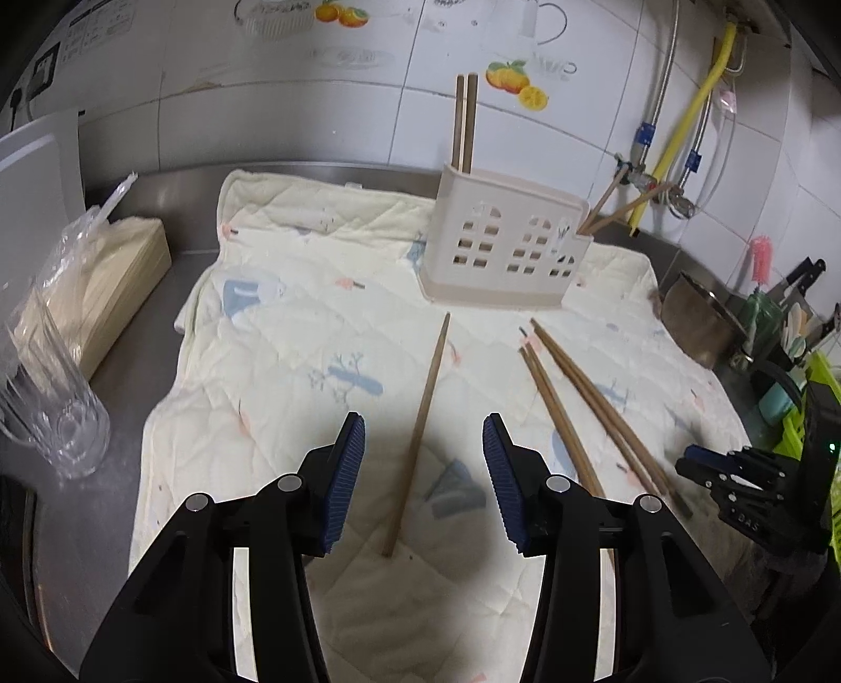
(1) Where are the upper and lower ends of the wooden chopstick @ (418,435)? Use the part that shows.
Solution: (447,312) and (386,557)
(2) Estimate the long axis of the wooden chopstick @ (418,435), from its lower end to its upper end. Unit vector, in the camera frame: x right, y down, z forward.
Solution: x=0.19, y=-0.62, z=0.76
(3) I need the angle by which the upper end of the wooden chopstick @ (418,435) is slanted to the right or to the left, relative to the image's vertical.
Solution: 14 degrees to the right
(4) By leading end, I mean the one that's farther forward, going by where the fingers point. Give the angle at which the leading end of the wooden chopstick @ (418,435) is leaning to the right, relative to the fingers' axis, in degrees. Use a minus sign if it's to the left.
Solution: 12
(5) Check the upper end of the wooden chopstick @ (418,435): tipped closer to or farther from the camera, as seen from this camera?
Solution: farther from the camera
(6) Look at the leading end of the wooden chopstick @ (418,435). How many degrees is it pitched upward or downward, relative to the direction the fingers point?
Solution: 23 degrees upward
